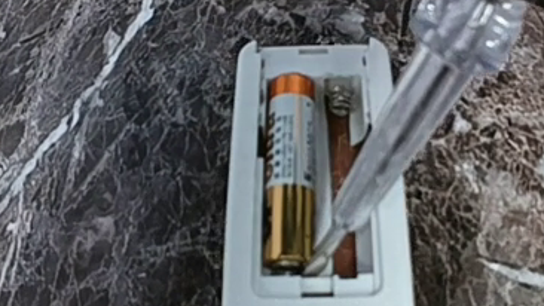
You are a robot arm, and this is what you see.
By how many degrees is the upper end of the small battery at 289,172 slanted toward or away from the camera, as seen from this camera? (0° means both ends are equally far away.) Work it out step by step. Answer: Ends: upper 292,73; lower 287,270
Axis, lower to upper (right, down, forward): (0.04, -0.88, 0.48)
Result: 28 degrees away
